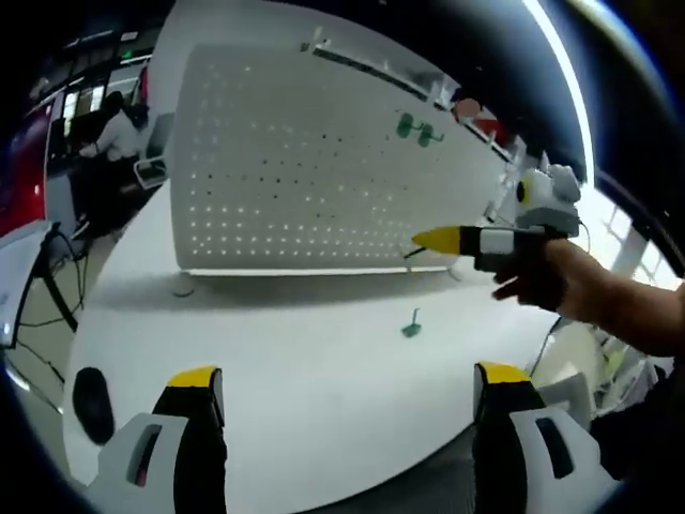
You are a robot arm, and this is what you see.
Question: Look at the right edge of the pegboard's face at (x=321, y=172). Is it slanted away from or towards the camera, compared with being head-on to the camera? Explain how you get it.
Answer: Normal (right, down, forward): x=0.36, y=0.59, z=-0.72
Result: Away

